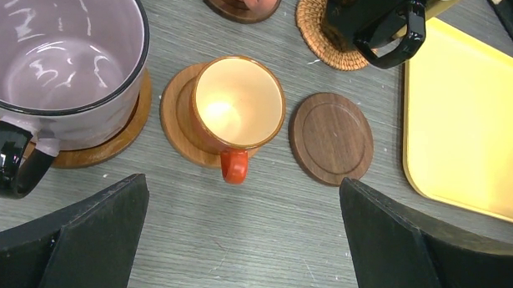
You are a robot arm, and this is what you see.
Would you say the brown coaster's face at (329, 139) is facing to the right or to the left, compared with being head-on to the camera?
to the right
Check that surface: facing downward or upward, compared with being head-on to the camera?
upward
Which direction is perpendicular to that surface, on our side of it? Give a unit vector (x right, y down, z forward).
[0.38, -0.24, -0.89]
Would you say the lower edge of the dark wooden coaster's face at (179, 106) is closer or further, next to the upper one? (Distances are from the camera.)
closer
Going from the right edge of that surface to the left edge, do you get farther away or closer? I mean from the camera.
closer
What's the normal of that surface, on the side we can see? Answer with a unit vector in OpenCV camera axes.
[0.43, -0.25, -0.87]
